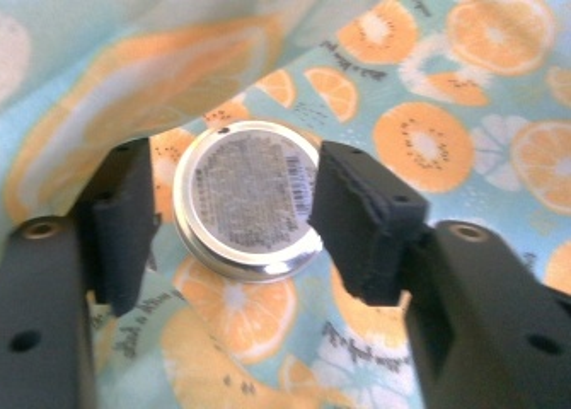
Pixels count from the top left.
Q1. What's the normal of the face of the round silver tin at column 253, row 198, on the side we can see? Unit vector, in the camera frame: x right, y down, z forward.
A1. (0.20, -0.31, -0.93)

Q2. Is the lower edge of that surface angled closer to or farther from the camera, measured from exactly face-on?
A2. closer

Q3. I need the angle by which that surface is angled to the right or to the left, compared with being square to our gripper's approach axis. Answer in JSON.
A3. {"direction": "right", "degrees": 1}

